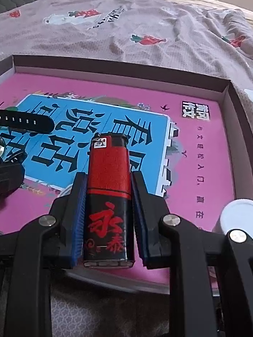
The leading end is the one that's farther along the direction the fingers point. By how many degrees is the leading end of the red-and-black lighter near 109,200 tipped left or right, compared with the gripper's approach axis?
0°
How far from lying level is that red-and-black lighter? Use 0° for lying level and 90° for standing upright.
4°
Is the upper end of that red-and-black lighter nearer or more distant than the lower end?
more distant
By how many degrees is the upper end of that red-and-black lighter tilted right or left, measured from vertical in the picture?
0°
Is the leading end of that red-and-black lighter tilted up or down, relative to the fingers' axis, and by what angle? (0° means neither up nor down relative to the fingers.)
29° up
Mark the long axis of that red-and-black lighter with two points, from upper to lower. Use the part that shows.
109,132 and 108,267
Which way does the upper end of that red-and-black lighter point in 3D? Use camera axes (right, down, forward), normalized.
(-0.04, -0.83, 0.56)
